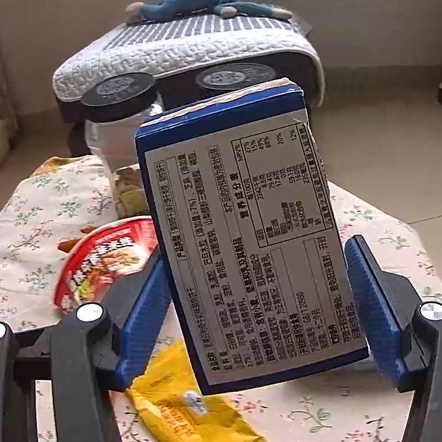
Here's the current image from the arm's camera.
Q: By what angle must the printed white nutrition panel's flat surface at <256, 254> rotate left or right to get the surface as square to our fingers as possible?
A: turn it 2° right
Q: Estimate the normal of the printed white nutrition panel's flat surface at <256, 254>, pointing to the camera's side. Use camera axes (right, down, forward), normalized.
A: [-0.14, 0.02, -0.99]
